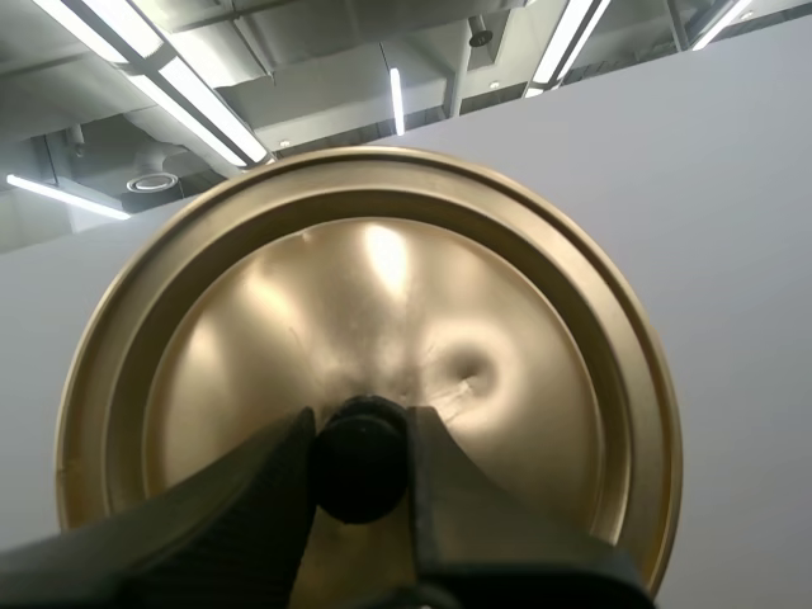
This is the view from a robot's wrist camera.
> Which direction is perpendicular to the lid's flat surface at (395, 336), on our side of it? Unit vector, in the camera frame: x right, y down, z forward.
(-0.04, -0.08, -1.00)
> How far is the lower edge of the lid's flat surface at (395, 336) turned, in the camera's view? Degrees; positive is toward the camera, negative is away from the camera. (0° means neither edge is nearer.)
1
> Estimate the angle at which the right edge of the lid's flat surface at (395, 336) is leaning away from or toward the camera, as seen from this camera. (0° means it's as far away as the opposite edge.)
toward by 3°
